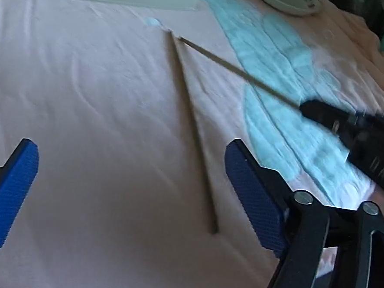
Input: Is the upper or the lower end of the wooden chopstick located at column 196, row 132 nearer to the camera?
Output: lower
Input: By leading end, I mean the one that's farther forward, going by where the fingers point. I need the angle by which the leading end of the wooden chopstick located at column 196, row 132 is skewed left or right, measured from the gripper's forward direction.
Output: 2° left
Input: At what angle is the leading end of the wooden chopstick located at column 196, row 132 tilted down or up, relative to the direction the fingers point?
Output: 26° up
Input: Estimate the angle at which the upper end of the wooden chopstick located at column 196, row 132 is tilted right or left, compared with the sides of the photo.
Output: 12° left
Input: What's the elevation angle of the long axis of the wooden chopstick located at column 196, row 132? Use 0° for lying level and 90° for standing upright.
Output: 0°
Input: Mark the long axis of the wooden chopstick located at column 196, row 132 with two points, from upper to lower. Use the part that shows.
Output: column 170, row 30 and column 215, row 234
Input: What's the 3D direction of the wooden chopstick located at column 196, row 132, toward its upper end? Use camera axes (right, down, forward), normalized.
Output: [-0.17, -0.84, 0.52]
